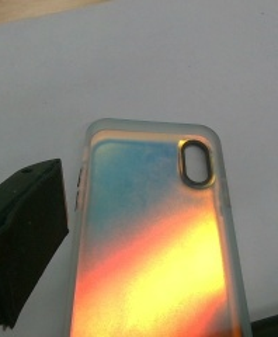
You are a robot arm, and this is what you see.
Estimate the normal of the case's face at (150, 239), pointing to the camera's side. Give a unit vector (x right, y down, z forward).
x=0.11, y=-0.46, z=-0.88
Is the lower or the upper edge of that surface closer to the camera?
lower
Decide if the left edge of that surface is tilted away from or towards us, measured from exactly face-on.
towards
